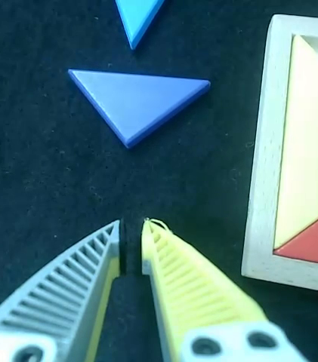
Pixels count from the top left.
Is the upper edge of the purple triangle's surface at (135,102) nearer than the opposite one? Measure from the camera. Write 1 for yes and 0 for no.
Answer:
0
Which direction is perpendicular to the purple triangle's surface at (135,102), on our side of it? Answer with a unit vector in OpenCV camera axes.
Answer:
x=-0.03, y=-0.22, z=-0.97
